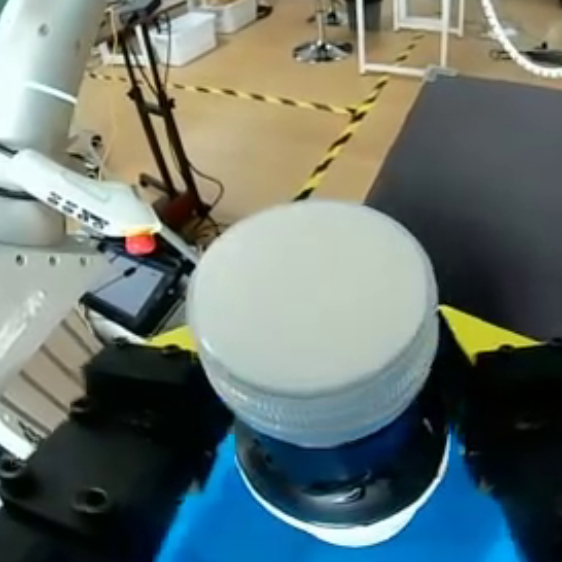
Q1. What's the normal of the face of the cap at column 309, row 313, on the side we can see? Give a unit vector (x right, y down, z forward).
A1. (-0.16, -0.48, -0.86)

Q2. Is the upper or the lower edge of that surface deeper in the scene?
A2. upper

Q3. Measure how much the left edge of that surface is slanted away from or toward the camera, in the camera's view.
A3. away by 7°

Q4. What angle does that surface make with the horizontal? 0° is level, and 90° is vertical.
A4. 9°

